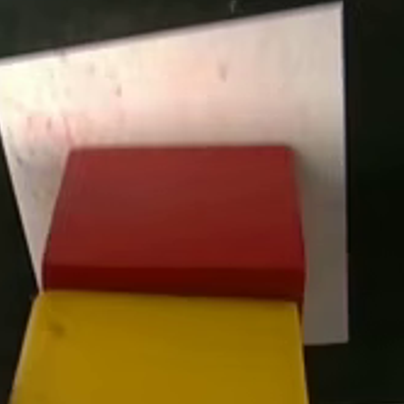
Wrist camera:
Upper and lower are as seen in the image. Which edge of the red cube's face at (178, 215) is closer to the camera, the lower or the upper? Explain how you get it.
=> Normal (right, down, forward): [0.01, -0.85, -0.52]
Result: lower
